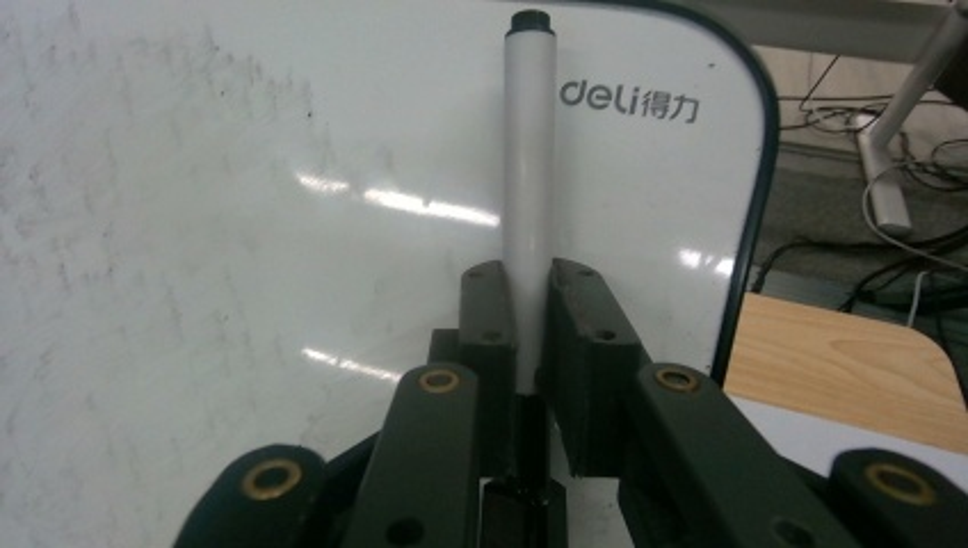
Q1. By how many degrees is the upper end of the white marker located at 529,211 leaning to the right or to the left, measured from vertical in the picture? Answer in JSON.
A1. {"direction": "none", "degrees": 0}

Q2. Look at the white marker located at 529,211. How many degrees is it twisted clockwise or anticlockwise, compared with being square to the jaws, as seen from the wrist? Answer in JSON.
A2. {"direction": "anticlockwise", "degrees": 1}

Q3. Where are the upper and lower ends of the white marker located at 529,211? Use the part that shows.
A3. 529,12 and 530,394

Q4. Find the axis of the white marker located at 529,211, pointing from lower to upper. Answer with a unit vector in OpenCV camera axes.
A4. (-0.02, -0.99, -0.16)

